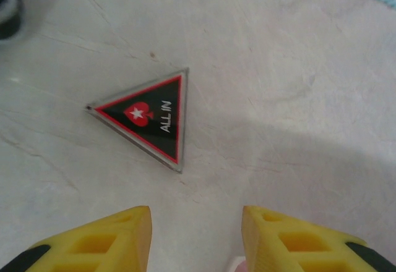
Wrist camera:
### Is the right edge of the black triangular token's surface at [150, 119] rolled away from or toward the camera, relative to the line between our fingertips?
Away.

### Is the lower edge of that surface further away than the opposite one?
No.

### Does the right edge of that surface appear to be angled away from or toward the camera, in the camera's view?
Away.

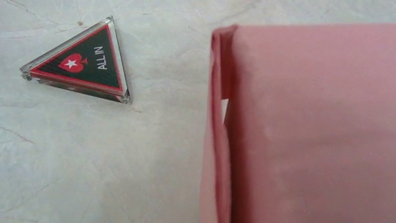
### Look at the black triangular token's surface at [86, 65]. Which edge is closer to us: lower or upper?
Lower.

